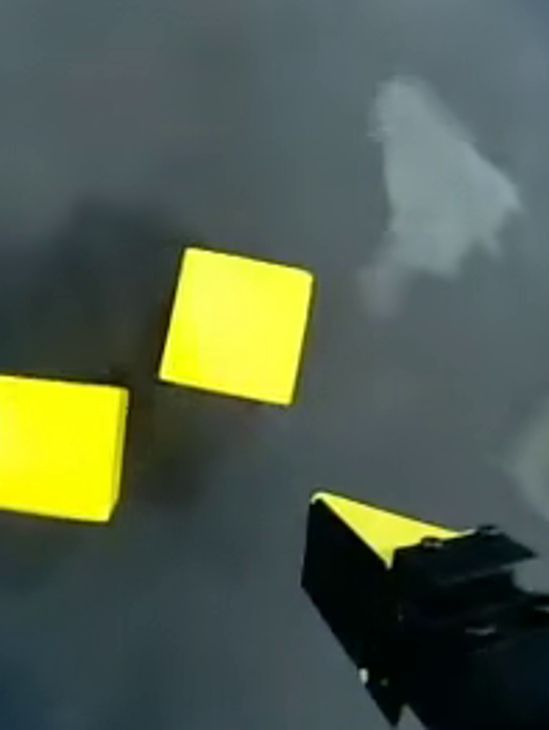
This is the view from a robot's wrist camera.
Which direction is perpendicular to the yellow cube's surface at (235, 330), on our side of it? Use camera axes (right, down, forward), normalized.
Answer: [0.19, -0.04, -0.98]
